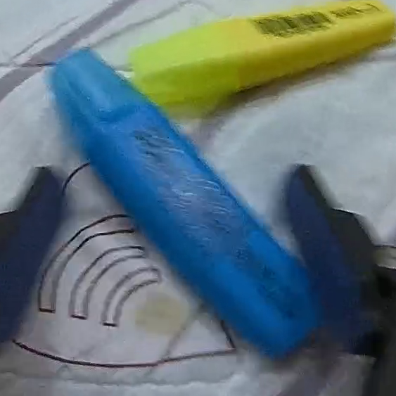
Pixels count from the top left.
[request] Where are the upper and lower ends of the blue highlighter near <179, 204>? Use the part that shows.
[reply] <60, 60> and <305, 340>
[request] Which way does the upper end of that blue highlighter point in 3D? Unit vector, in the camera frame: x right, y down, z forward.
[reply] [-0.65, -0.73, 0.21]
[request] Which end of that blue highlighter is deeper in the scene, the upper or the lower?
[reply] The upper end
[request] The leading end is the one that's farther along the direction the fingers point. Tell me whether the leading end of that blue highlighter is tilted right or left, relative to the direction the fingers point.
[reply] Left
